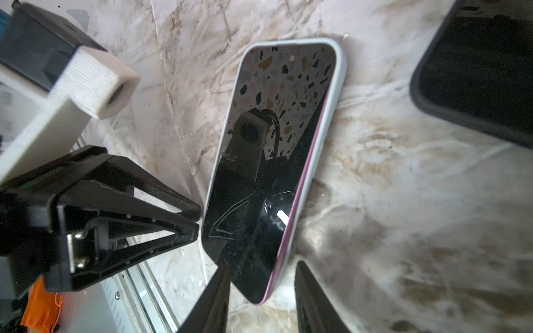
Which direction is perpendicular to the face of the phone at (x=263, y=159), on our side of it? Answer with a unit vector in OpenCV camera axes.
x=-0.58, y=-0.06, z=-0.81
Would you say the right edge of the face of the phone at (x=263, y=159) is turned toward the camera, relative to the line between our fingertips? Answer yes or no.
Yes
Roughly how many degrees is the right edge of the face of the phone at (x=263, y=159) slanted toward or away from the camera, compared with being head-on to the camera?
37° toward the camera
